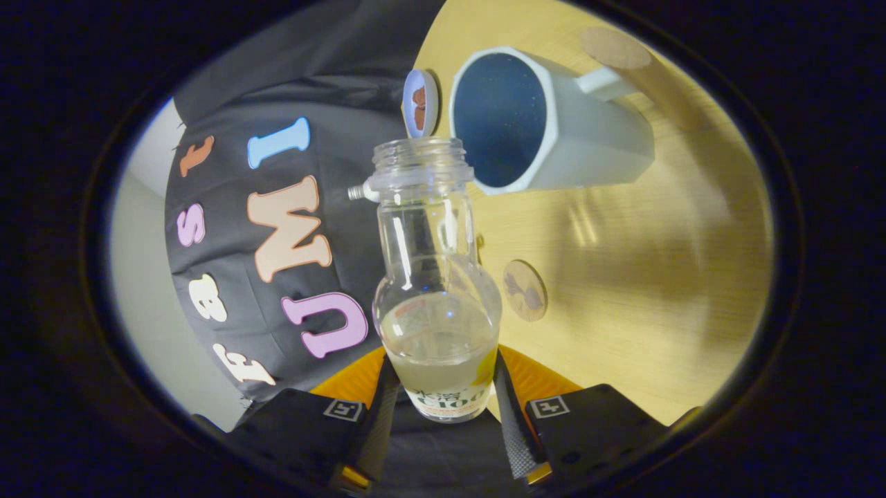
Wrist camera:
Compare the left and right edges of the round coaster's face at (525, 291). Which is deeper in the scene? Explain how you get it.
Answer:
Normal (right, down, forward): (-0.91, 0.24, -0.33)
Result: Left.
